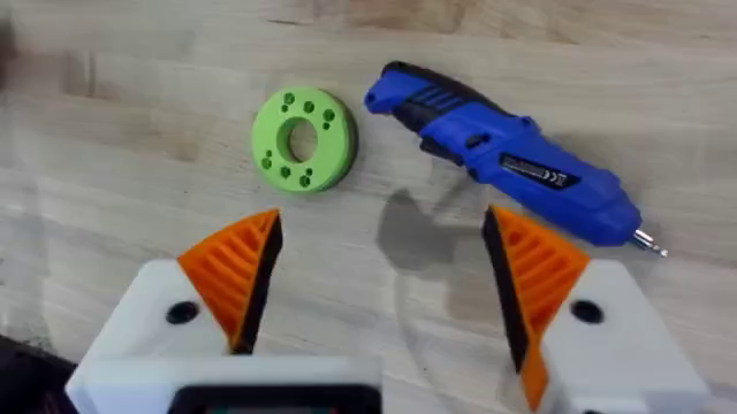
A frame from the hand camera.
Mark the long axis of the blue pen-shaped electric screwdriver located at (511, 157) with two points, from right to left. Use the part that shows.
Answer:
(665, 256) and (379, 72)
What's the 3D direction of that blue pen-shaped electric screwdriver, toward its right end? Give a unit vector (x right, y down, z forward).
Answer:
(0.78, 0.58, -0.23)
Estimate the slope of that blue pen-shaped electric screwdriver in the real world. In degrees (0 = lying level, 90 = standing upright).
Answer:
1 deg
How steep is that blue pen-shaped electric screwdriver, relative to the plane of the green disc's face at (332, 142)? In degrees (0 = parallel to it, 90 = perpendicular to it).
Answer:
1 deg
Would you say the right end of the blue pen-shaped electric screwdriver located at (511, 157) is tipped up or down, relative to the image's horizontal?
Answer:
down
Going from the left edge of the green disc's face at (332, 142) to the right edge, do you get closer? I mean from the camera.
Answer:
yes
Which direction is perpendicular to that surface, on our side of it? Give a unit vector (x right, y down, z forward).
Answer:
(-0.30, 0.07, -0.95)
